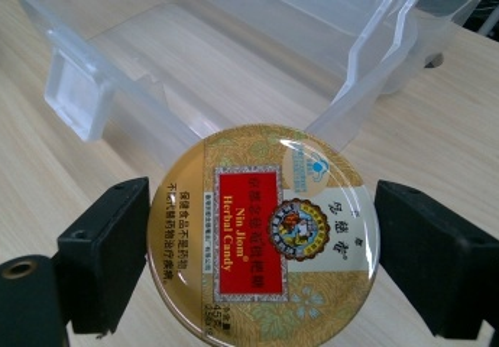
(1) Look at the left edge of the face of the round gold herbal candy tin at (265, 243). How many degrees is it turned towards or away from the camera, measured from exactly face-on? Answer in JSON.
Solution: {"direction": "towards", "degrees": 3}
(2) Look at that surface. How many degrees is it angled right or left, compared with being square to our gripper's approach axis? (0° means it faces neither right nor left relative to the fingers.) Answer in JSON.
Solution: {"direction": "left", "degrees": 5}
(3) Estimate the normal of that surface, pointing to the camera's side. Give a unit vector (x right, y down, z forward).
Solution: [0.00, -0.29, -0.96]
